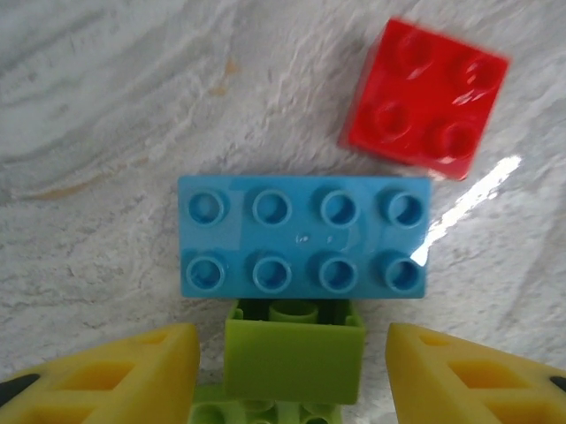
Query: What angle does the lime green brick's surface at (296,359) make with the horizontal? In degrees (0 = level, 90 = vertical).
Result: 3°
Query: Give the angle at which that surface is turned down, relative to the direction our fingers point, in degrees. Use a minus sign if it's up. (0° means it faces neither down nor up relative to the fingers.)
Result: -20
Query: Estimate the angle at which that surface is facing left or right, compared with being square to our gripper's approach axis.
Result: 1° left
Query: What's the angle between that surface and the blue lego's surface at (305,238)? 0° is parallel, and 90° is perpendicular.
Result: 2°
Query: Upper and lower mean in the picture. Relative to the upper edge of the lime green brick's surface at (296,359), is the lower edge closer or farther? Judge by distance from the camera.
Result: Farther
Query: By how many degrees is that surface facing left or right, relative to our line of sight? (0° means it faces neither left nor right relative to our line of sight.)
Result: 1° left
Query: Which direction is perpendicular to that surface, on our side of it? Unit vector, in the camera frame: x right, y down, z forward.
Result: (-0.05, 0.10, -0.99)
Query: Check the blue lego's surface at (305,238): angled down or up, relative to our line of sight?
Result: Down
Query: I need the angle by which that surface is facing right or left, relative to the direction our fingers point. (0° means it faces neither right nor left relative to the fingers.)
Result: 1° right
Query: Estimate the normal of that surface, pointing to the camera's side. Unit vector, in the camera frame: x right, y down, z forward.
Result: (-0.02, 0.09, -1.00)
